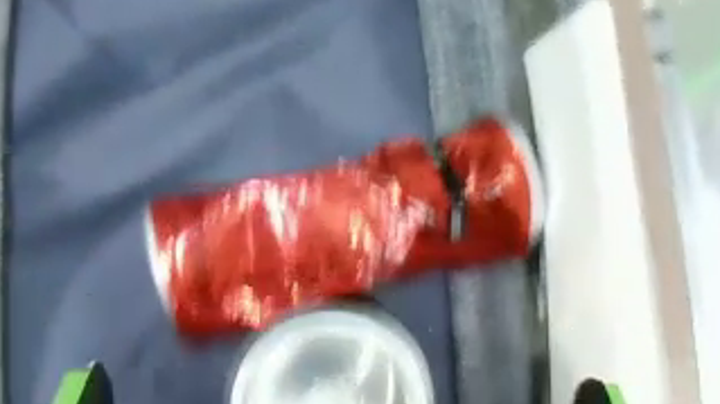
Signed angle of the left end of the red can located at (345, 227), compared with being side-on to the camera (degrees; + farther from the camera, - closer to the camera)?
-8
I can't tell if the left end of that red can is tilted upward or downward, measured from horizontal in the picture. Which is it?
down
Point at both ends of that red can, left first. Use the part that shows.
(151, 274) and (538, 179)
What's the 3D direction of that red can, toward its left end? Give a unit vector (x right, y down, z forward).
[-0.96, 0.23, -0.16]
